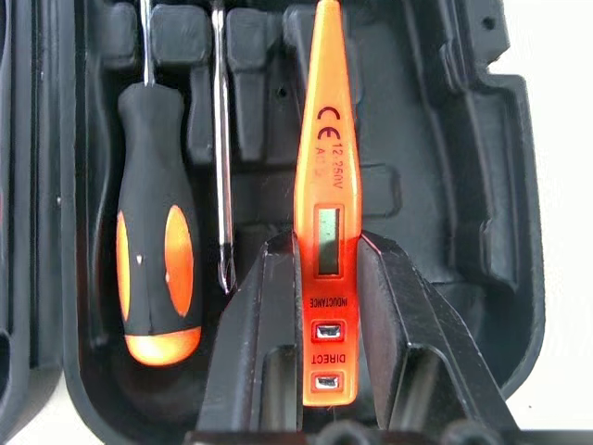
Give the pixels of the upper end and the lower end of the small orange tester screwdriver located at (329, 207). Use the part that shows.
(328, 0) and (329, 406)
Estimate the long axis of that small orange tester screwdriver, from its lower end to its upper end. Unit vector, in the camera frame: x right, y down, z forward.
[0.00, -1.00, -0.02]
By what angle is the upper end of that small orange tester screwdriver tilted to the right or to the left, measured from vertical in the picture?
0 degrees
